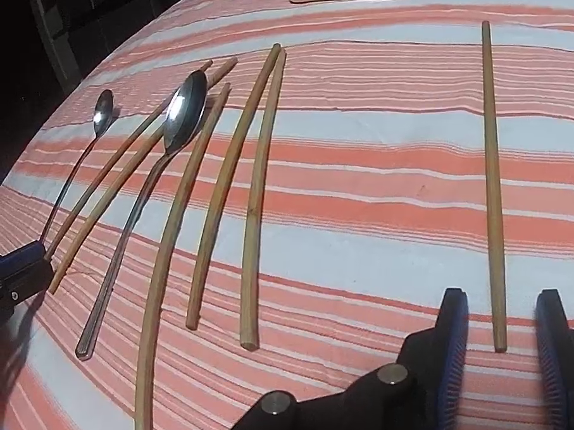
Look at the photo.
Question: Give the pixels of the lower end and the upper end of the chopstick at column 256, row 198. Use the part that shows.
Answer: column 250, row 350 and column 285, row 49

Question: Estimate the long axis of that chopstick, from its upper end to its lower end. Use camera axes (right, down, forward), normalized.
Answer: (-0.03, 0.74, -0.67)

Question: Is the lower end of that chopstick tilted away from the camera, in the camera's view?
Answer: no

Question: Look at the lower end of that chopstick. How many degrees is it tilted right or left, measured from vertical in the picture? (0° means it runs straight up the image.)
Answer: left by 7 degrees

